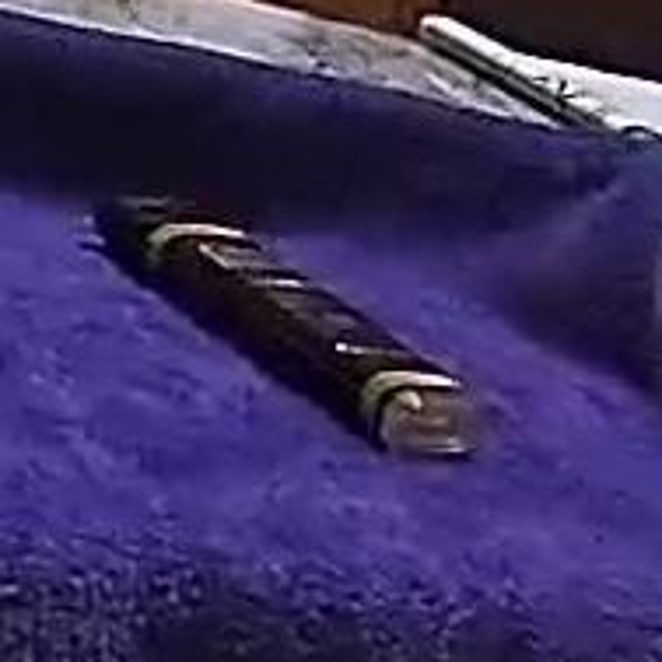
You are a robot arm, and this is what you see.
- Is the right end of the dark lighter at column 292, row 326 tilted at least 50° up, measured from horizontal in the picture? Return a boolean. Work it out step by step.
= Ends: right column 473, row 454; left column 107, row 206
Result: False
